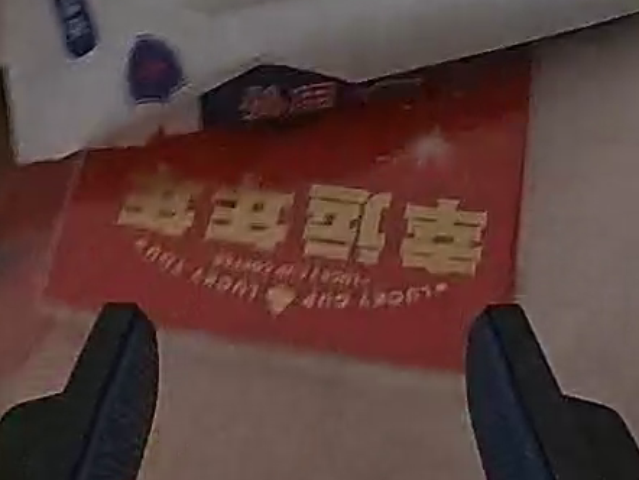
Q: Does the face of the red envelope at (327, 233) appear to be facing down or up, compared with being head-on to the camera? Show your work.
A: Normal (right, down, forward): [-0.24, -0.22, -0.94]
Result: up
